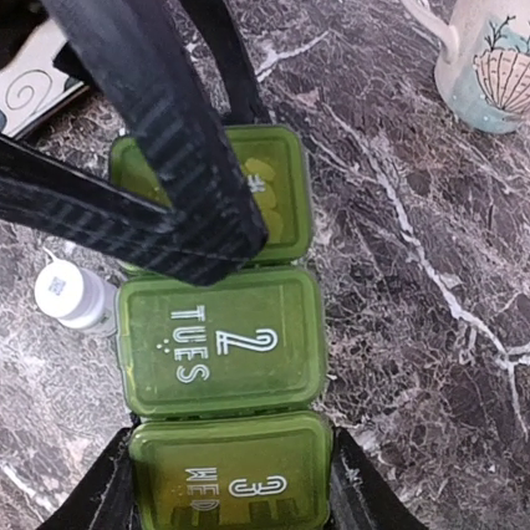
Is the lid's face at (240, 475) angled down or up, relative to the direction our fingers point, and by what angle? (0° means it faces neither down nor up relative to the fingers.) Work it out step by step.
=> Normal (right, down, forward): [0.10, -0.09, -0.99]
Fingers: [-0.07, -0.50, 0.86]
Result: 35 degrees up.
